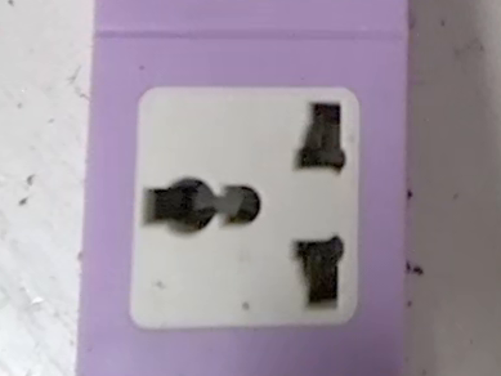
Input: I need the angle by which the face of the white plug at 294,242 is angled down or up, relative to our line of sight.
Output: Down by 5°.
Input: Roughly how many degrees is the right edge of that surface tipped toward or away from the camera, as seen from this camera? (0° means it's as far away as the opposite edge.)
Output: Toward by 5°.
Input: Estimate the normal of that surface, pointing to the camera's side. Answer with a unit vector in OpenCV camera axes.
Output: x=-0.14, y=0.04, z=-0.99
